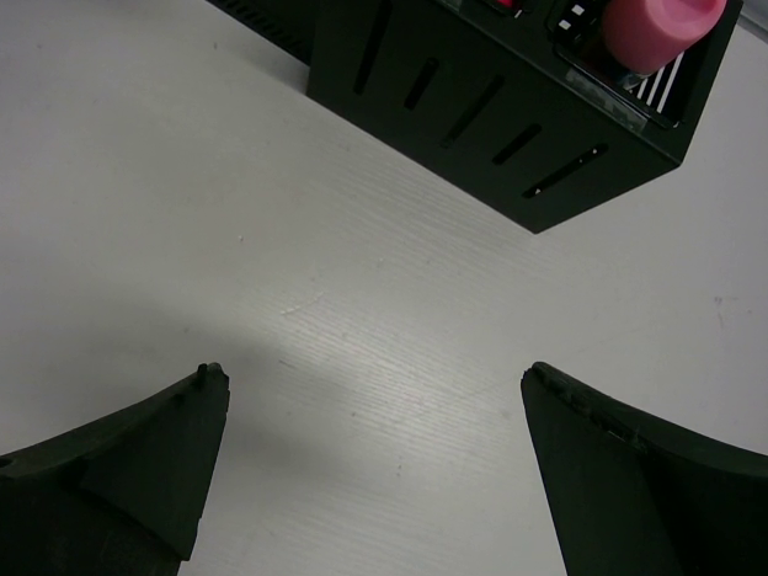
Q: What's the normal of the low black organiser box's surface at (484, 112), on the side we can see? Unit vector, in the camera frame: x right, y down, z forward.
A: x=-0.43, y=0.87, z=-0.22
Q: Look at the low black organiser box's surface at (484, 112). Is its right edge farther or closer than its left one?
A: closer
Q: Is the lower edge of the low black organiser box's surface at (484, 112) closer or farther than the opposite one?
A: farther
